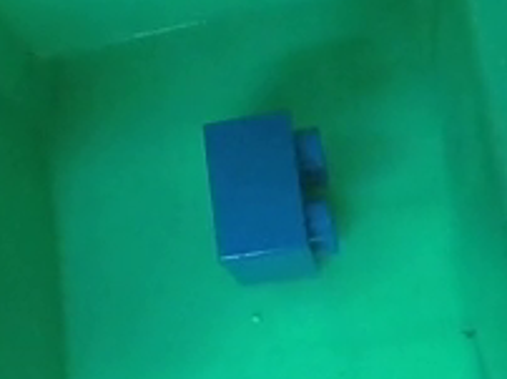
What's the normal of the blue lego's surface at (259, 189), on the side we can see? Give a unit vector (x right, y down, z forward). x=-0.14, y=-0.26, z=-0.96
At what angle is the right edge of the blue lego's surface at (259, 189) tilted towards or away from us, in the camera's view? 8 deg towards
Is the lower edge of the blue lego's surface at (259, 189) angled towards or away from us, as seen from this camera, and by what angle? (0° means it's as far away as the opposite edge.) 15 deg towards
